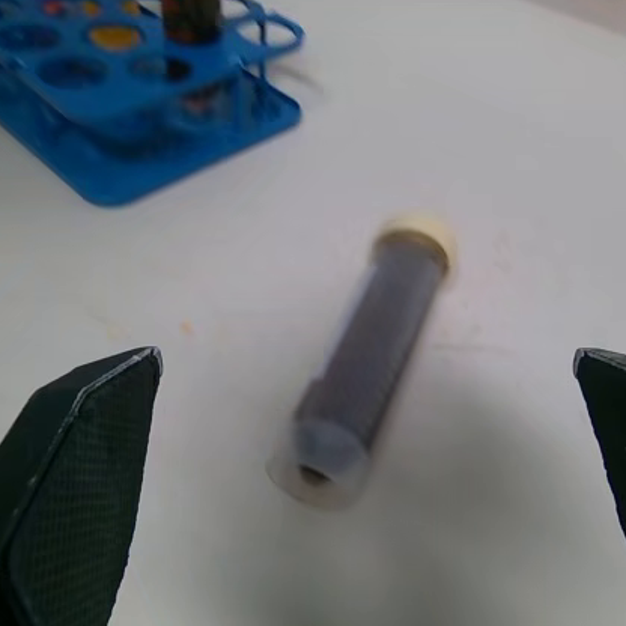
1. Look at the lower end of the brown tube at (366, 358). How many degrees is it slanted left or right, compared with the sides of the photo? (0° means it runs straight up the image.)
Left by 25 deg.
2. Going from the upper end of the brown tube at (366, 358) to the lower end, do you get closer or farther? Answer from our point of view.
Closer.
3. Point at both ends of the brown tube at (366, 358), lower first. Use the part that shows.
(299, 499) and (432, 217)
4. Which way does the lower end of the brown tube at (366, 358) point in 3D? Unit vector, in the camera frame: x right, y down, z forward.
(-0.39, 0.67, -0.64)
